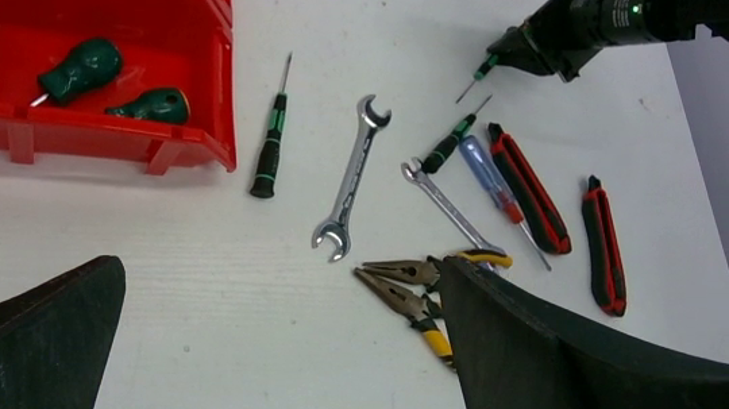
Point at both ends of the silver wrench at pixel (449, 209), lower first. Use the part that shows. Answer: (496, 259) and (404, 162)
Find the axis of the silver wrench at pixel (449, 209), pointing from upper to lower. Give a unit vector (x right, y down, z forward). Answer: x=0.68, y=0.70, z=0.22
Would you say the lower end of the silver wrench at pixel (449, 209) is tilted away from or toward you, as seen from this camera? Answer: away
